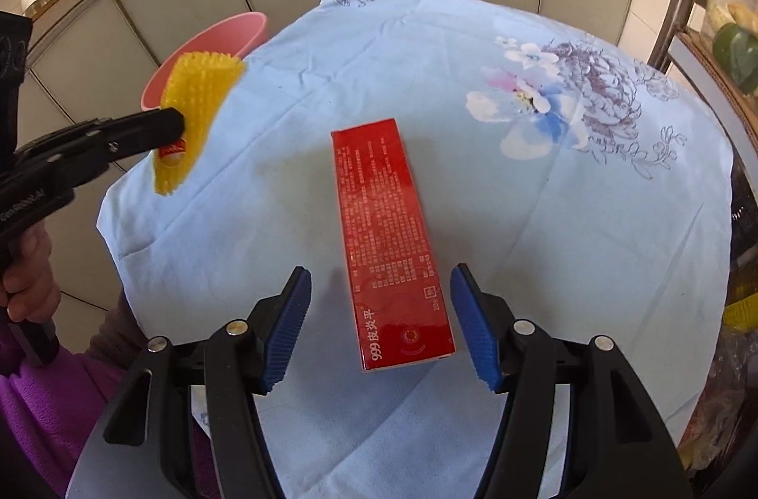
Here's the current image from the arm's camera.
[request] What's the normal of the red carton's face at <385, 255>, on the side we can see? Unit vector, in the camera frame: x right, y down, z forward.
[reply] x=-0.11, y=-0.33, z=-0.94
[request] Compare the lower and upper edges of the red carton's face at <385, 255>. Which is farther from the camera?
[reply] Upper.
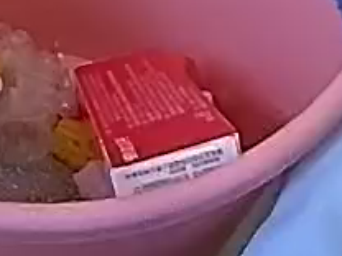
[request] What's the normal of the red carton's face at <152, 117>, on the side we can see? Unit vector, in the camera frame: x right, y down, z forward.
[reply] x=-0.24, y=-0.91, z=-0.33
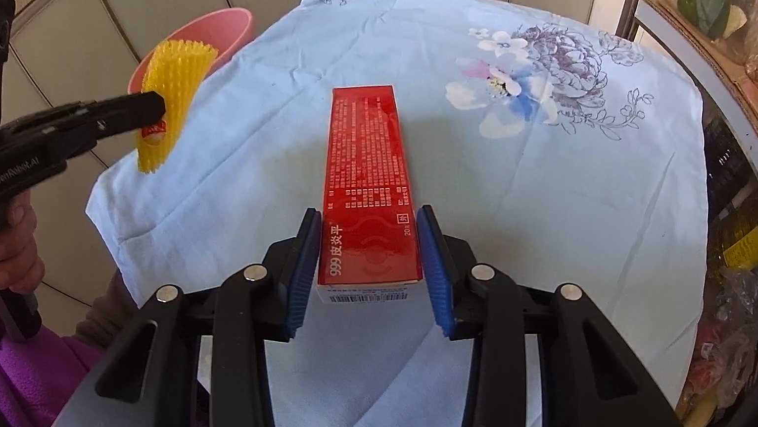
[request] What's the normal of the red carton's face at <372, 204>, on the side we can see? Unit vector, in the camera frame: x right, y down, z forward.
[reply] x=-0.03, y=-0.55, z=-0.84
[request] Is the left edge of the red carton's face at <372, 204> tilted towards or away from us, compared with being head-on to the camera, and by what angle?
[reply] Away by 3 degrees.
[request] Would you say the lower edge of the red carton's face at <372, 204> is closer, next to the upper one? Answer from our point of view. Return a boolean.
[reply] True
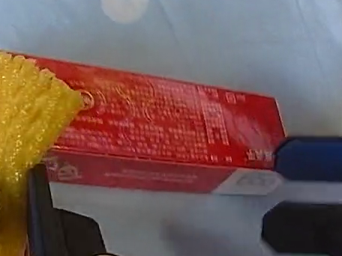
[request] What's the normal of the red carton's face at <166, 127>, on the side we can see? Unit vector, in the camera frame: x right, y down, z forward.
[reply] x=0.45, y=-0.51, z=-0.73
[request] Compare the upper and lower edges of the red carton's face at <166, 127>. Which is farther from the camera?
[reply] Upper.
